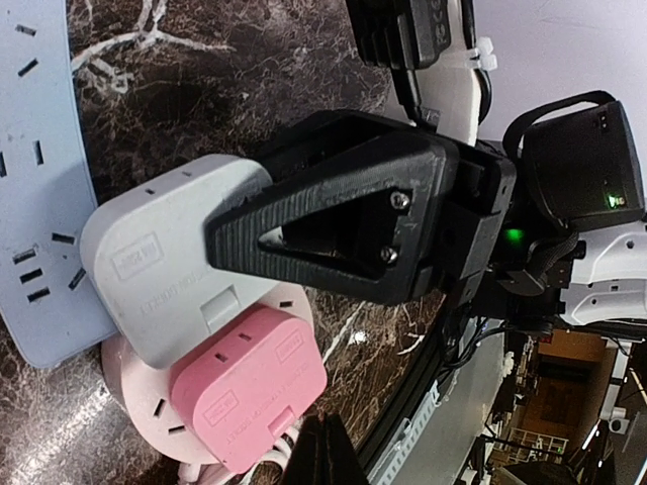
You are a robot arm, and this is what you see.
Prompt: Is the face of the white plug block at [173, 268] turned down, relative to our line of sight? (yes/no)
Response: Yes.

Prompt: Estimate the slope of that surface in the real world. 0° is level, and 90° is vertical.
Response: 10 deg.

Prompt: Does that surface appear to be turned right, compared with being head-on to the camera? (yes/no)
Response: Yes.

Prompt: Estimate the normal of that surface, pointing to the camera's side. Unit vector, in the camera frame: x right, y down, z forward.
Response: [0.76, 0.23, -0.62]

